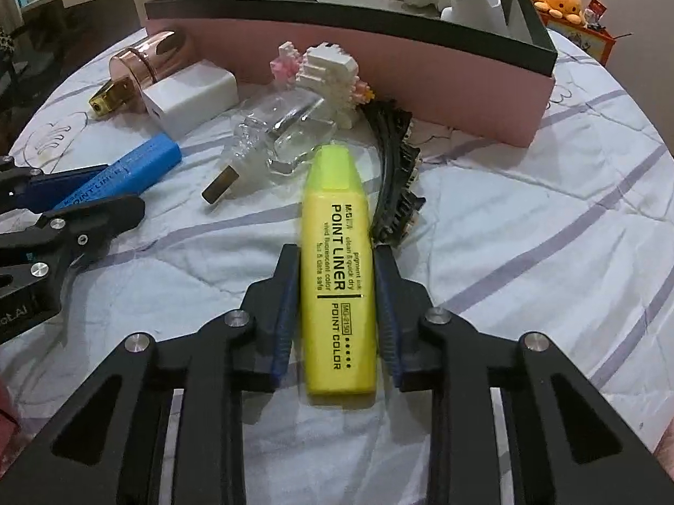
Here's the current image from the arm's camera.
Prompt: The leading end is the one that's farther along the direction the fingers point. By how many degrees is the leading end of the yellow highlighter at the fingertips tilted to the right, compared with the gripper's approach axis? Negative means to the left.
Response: -2

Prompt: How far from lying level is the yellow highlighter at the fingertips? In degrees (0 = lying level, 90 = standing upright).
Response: 5°

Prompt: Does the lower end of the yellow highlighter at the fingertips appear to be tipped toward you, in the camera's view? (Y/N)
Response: Y

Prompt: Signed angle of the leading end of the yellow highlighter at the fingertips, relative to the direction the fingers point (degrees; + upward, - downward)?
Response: 35

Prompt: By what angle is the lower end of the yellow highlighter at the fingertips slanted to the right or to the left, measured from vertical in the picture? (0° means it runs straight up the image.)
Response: right by 2°

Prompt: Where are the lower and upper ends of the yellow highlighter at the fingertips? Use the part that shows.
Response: x=341, y=404 and x=331, y=143

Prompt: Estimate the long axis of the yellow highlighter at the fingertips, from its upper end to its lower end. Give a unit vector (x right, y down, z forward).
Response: x=0.04, y=0.90, z=-0.44

